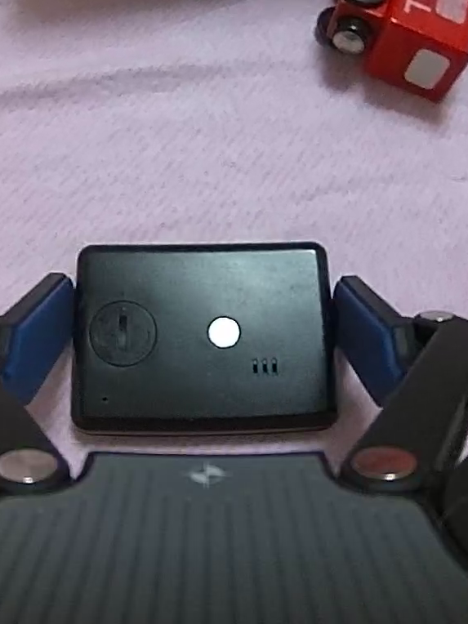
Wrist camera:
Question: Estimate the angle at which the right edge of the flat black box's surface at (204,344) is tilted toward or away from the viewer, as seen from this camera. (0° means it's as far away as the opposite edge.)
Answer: 0°.

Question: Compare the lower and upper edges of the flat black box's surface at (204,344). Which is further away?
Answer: Upper.

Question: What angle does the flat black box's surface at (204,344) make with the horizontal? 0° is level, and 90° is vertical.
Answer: 1°.

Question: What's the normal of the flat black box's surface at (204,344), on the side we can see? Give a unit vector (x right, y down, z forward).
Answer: x=0.04, y=-0.20, z=-0.98

